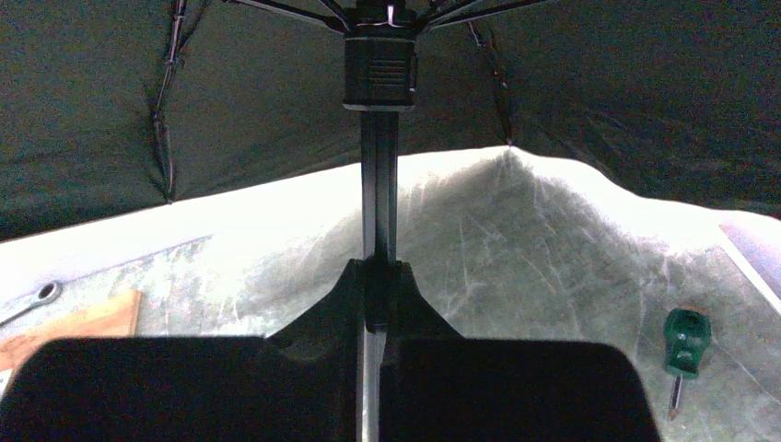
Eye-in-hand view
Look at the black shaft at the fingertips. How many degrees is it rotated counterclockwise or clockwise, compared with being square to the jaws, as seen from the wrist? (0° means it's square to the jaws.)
CCW by 1°.
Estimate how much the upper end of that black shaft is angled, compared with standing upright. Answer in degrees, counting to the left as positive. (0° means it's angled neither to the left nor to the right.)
-27
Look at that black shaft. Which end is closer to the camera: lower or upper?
Upper.
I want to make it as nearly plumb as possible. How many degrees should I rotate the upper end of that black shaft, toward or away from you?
Turn it toward me by 34°.
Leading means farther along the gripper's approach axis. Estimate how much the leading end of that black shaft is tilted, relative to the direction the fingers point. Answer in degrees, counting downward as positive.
-57
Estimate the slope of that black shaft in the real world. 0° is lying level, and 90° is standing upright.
50°.
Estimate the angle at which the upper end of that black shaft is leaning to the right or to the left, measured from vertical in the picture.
Left by 1°.
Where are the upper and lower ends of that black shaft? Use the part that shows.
(378, 111) and (381, 263)
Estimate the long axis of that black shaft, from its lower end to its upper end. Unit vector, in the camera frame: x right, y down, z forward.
[-0.02, -0.95, -0.30]
